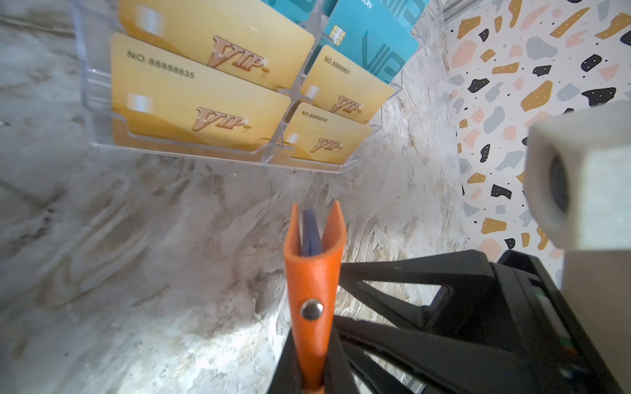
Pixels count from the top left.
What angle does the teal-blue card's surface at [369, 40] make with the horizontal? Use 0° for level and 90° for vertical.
59°
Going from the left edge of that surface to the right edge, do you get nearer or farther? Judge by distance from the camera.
farther
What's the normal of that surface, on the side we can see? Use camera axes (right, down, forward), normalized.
x=0.41, y=0.80, z=-0.44
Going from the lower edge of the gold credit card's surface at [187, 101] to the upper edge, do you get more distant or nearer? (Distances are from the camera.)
nearer
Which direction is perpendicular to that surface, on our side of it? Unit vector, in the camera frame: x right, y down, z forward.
x=0.40, y=0.80, z=-0.44
